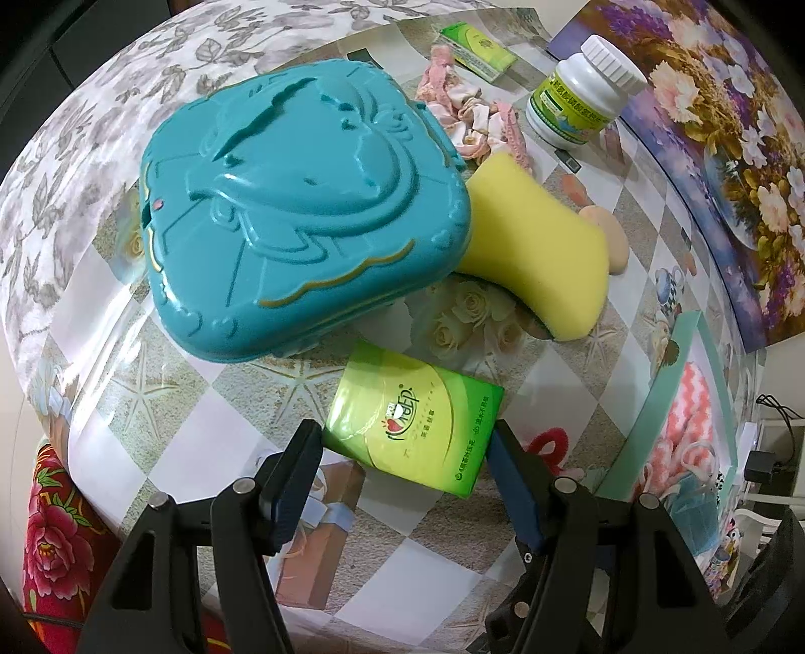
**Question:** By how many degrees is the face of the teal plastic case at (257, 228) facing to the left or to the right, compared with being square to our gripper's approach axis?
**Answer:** to the right by 12°

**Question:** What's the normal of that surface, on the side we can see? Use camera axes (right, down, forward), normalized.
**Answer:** [0.21, -0.06, -0.97]

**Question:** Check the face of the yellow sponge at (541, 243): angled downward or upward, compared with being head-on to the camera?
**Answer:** upward

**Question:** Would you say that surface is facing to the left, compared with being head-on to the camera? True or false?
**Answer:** false

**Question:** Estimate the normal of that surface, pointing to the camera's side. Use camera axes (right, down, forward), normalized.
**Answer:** [0.22, -0.11, -0.97]

